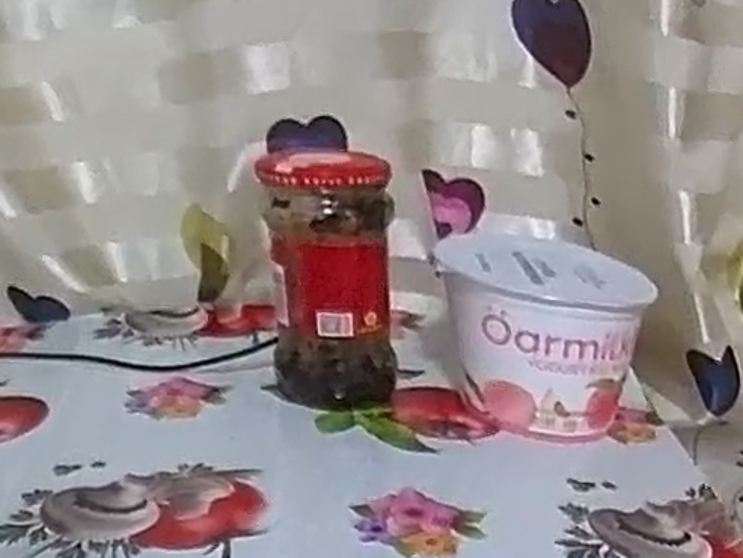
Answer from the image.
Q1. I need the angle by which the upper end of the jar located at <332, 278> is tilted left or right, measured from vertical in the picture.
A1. Left by 1°

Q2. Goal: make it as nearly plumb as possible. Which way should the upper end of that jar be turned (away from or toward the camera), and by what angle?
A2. Turn it away from the camera by 2°

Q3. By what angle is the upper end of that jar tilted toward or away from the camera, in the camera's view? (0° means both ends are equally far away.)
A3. Toward by 19°

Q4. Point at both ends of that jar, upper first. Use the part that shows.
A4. <328, 149> and <333, 408>

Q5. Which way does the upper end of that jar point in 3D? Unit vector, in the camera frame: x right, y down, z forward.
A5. [0.05, -0.95, -0.32]

